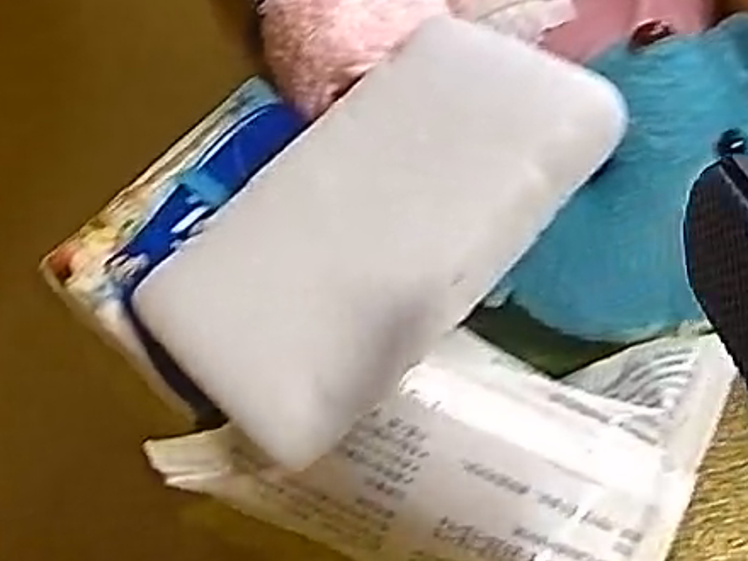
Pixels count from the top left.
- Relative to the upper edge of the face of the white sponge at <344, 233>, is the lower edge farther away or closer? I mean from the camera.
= closer
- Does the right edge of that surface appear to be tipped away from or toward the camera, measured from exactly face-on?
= toward
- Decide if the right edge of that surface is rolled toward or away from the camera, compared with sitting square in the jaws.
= toward
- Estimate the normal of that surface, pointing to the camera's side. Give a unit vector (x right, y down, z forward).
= x=-0.32, y=-0.46, z=-0.83
